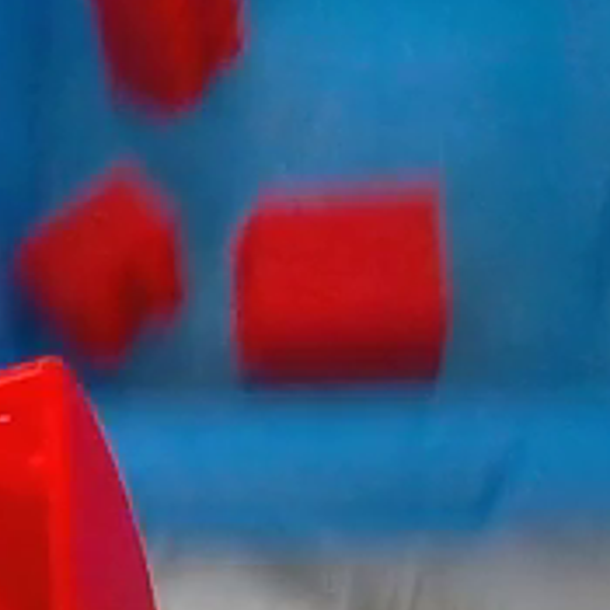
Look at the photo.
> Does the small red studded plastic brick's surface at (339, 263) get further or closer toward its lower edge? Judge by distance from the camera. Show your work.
Normal (right, down, forward): [-0.03, -0.45, -0.89]
Result: closer
